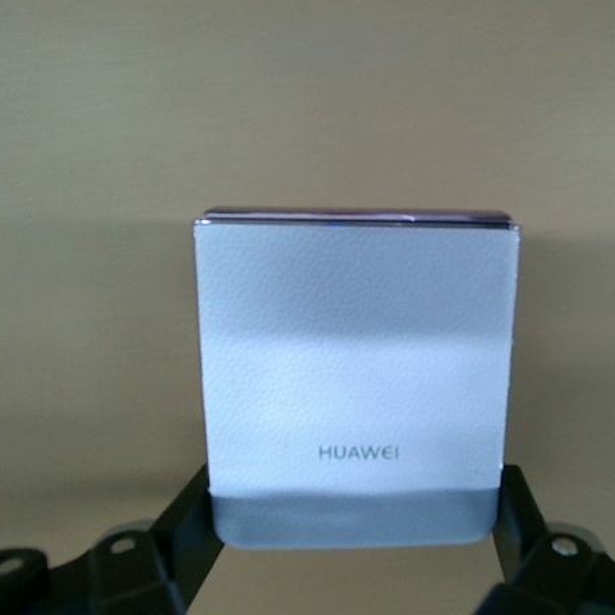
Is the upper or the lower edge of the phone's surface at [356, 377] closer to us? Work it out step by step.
Normal (right, down, forward): x=-0.13, y=0.20, z=-0.97
Result: Upper

